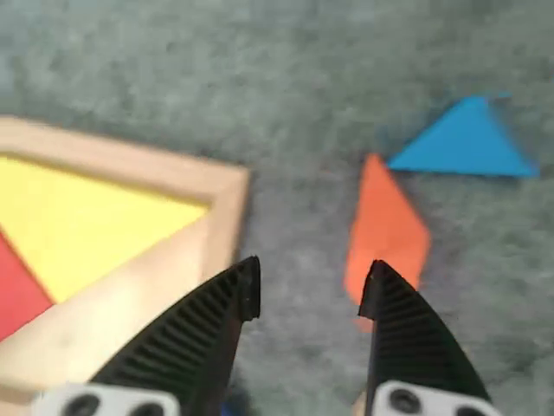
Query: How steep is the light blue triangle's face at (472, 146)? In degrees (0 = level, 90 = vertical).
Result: 2°.
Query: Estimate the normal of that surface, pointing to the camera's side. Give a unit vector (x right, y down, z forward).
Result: x=-0.06, y=0.20, z=-0.98
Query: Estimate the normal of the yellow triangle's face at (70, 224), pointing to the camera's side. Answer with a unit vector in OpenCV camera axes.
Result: x=-0.03, y=0.20, z=-0.98
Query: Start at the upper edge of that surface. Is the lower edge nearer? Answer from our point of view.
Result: Nope.
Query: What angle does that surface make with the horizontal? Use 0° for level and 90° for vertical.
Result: 2°.
